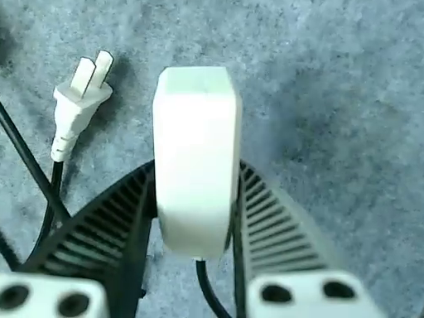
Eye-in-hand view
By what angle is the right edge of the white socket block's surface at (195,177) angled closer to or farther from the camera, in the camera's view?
closer by 4°
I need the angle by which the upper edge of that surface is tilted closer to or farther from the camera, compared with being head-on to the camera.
closer by 32°
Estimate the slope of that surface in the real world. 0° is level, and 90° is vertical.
7°
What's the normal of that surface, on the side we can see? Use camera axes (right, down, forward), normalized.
[-0.02, 0.49, -0.87]
